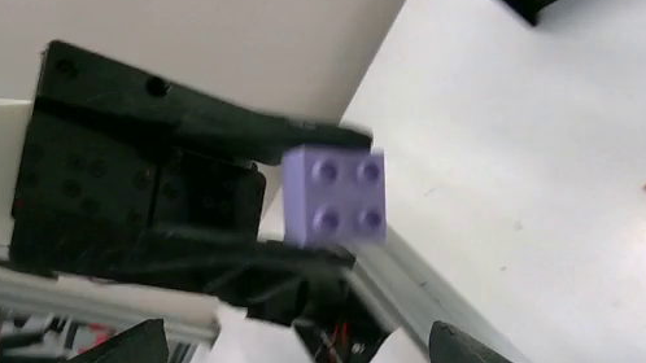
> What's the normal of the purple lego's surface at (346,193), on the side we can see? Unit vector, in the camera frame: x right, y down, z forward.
(0.19, -0.16, -0.97)
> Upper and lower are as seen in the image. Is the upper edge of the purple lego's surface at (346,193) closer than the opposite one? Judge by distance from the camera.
No
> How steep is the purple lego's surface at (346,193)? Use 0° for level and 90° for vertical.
68 degrees
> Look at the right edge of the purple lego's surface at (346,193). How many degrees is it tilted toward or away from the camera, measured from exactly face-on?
14 degrees away
